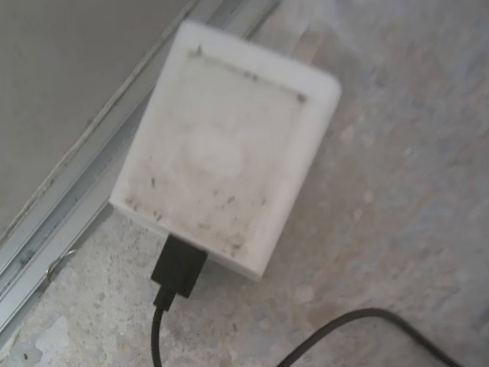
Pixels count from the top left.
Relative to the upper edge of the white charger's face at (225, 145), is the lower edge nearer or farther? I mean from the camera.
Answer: nearer
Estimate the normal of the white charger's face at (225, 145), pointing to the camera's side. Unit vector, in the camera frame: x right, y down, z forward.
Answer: (-0.03, -0.33, -0.94)
